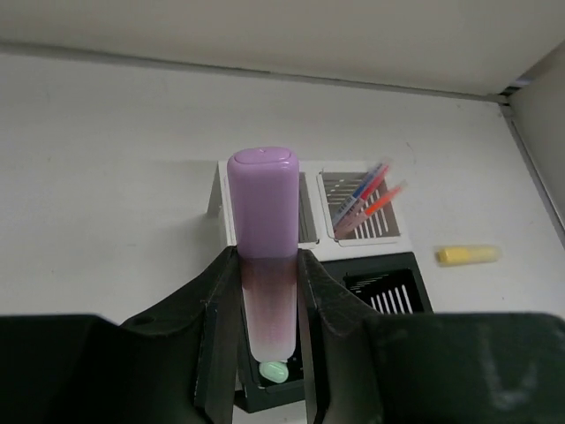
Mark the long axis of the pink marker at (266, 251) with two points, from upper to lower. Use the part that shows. (260, 148) and (274, 361)
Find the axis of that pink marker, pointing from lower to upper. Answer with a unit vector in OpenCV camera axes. [-0.02, -0.81, -0.58]
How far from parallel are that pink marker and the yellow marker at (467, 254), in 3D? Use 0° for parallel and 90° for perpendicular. 78°
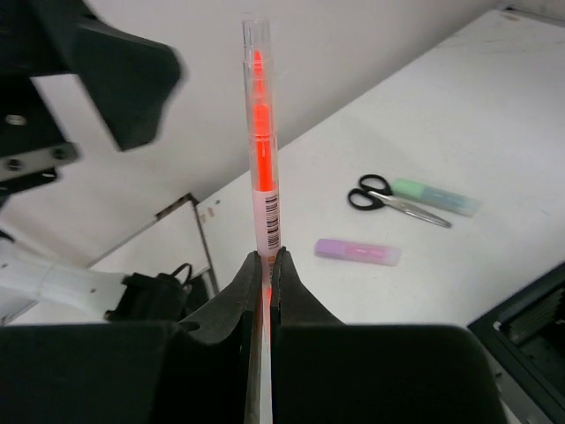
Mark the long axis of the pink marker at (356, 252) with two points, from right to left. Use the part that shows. (400, 258) and (315, 246)
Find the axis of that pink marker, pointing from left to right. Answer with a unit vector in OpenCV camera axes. [0.86, 0.08, -0.51]
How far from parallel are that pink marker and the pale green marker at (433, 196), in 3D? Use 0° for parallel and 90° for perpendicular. 16°
